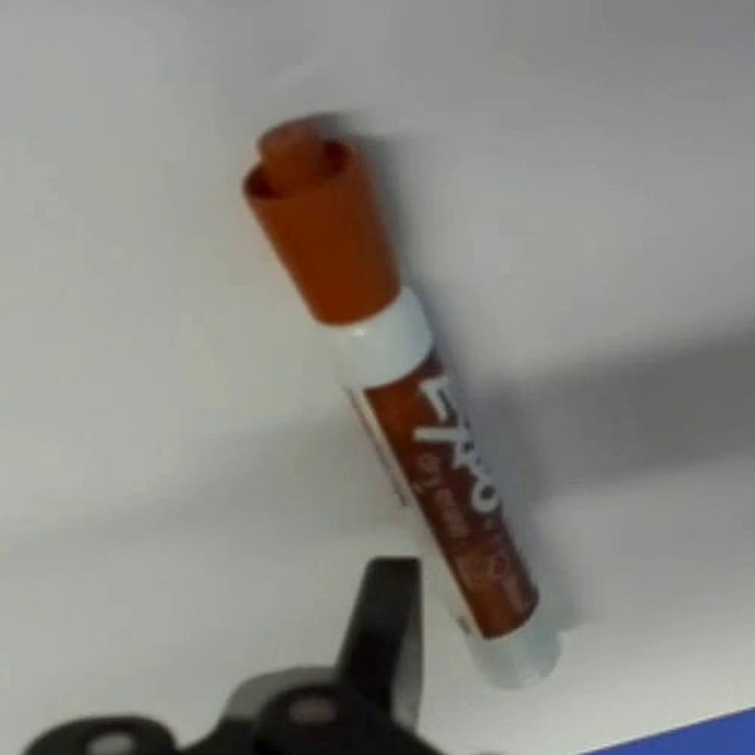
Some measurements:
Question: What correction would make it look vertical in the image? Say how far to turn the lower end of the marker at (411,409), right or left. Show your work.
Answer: Ends: lower (535,681); upper (281,124)
Result: turn it 25 deg left

